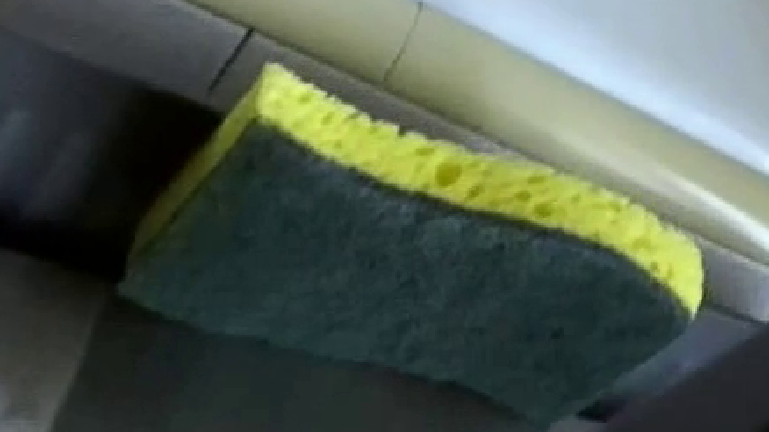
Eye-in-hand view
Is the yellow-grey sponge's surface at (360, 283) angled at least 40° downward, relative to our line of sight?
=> yep
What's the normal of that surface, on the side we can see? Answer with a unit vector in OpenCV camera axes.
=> x=-0.17, y=0.78, z=-0.61
